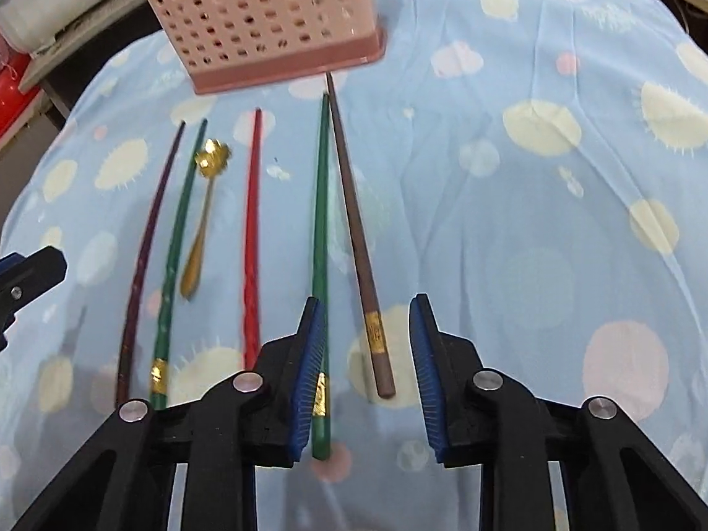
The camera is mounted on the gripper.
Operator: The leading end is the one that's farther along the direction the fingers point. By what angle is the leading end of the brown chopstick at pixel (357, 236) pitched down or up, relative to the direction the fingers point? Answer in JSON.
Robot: {"direction": "up", "degrees": 39}
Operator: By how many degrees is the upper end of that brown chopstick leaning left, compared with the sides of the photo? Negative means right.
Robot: 10
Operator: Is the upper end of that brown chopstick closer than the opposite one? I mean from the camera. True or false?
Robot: False.
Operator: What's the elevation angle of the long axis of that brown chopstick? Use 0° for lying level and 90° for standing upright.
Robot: 0 degrees.
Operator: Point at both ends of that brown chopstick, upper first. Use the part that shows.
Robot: (328, 73) and (388, 398)
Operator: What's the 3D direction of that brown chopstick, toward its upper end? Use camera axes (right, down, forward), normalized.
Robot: [-0.15, -0.86, 0.48]
